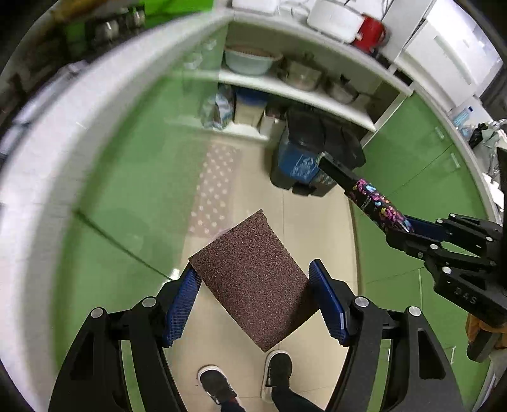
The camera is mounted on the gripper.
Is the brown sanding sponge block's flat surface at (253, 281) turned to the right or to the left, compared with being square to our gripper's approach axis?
Right.

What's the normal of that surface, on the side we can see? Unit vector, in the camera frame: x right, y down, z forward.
[0.14, -0.19, -0.97]

